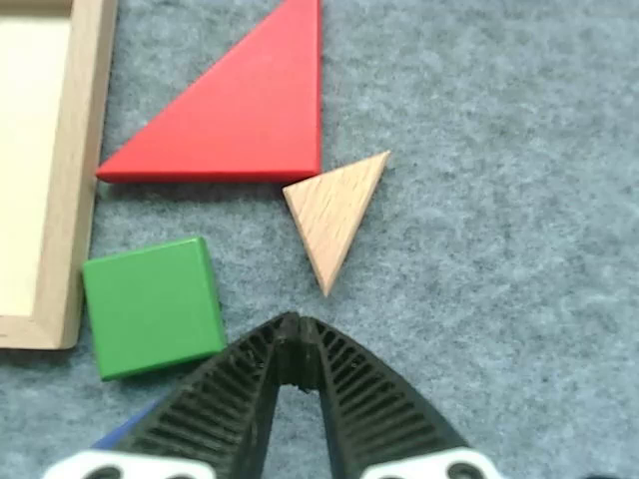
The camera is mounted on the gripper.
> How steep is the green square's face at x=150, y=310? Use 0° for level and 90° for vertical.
1°
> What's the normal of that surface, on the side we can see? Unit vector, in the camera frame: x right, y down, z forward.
x=-0.03, y=-0.17, z=-0.99
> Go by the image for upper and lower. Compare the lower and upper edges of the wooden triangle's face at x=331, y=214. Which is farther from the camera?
Upper
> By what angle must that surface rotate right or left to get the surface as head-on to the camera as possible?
0°
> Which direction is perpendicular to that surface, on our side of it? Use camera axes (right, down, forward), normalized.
x=-0.02, y=-0.16, z=-0.99
